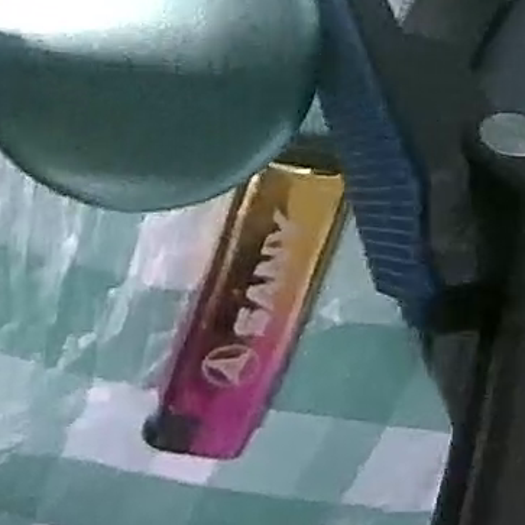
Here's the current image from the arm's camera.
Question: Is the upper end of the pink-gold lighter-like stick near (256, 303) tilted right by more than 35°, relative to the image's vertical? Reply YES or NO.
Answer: NO

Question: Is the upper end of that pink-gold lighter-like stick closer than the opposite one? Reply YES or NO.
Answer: YES

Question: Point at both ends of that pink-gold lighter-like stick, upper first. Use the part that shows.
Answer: (320, 141) and (183, 459)

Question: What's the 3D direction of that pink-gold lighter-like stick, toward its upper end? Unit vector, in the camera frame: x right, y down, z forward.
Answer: [0.31, -0.83, -0.47]

